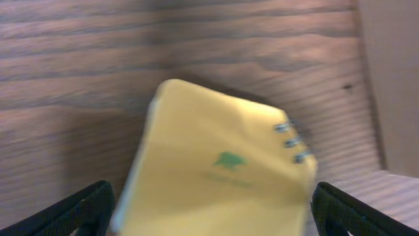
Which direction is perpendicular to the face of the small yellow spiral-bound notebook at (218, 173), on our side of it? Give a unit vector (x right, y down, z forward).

(0.04, -0.14, -0.99)

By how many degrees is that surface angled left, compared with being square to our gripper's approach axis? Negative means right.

-3

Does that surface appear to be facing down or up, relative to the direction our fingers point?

up

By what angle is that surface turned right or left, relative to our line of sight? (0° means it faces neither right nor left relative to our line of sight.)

right by 5 degrees

